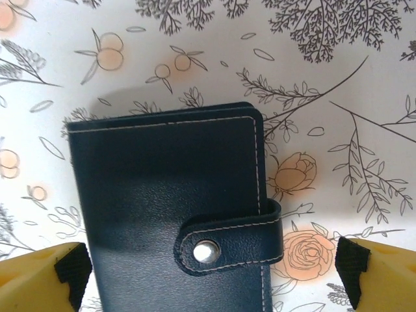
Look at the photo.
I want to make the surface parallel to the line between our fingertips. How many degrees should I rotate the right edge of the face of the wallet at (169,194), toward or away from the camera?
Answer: Turn it away from the camera by 2°.
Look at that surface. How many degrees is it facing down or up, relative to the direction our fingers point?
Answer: Up by 14°.
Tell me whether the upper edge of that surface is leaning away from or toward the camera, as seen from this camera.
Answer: Toward the camera.
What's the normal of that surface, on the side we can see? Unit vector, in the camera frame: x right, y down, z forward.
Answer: (-0.05, 0.19, -0.98)
